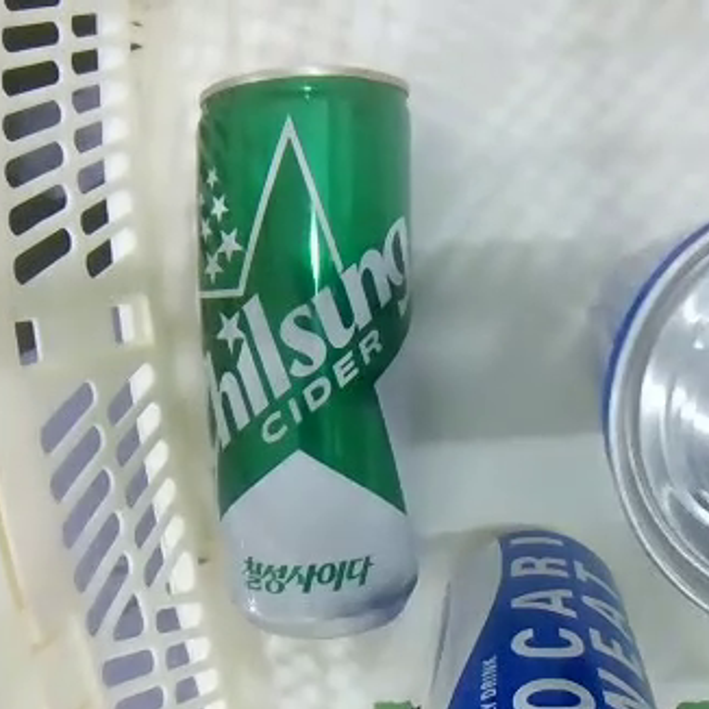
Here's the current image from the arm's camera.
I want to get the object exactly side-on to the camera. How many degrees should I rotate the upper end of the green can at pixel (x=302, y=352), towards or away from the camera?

Turn it 6 deg away from the camera

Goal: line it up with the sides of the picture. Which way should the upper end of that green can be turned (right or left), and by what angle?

Turn it 1 deg right

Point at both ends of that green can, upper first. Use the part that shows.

(x=304, y=68) and (x=317, y=637)

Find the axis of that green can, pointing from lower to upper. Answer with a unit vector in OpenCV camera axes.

(-0.02, -0.99, -0.10)

